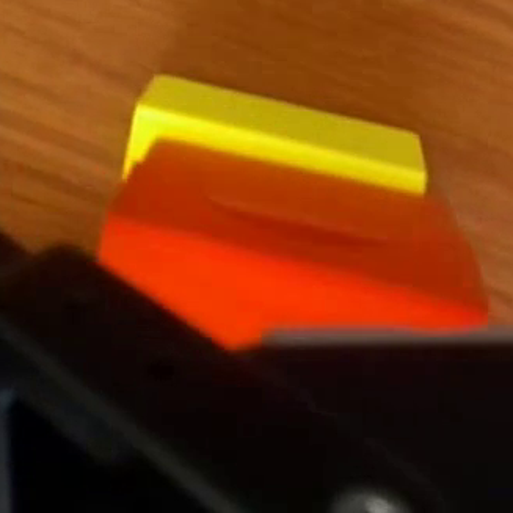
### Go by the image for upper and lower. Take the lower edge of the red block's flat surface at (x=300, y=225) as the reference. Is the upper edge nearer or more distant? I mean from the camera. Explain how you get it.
Normal (right, down, forward): (0.19, -0.92, -0.33)
Result: More distant

